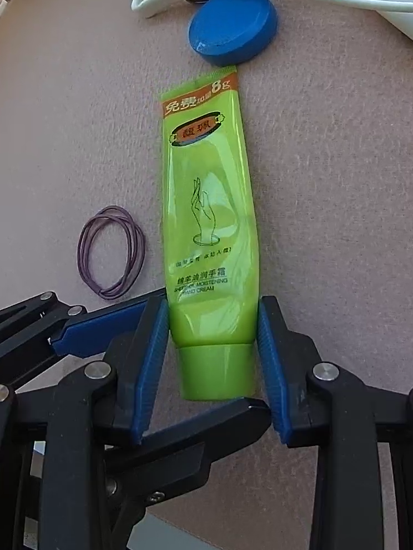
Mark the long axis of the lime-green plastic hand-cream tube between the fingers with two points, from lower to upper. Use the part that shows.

(x=216, y=400) and (x=200, y=67)

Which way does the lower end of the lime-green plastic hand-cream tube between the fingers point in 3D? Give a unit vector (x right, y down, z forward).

[0.04, 0.96, -0.26]

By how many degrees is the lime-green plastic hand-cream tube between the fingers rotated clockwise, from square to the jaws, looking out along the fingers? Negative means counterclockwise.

-4

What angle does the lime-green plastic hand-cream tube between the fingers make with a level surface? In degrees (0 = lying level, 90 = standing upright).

10 degrees

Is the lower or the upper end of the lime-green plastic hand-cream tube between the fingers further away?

the upper end

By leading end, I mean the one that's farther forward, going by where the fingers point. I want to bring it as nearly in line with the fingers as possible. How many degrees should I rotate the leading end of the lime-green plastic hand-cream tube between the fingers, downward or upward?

turn it downward by 50 degrees

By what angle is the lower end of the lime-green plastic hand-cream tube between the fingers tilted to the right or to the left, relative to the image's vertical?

to the right by 3 degrees

